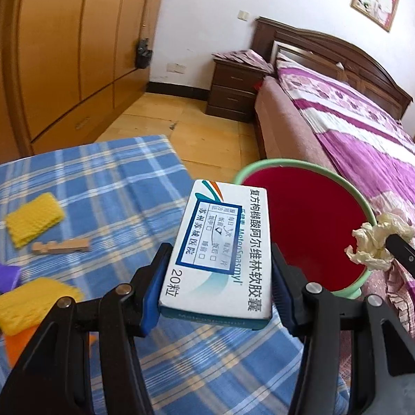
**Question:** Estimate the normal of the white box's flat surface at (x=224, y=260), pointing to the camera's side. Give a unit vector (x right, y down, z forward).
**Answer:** x=0.04, y=-0.72, z=-0.69

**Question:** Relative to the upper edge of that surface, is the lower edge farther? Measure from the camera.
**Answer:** no

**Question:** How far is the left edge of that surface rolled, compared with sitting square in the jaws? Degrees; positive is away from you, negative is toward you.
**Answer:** -4

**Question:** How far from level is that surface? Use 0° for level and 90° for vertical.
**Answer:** 9 deg

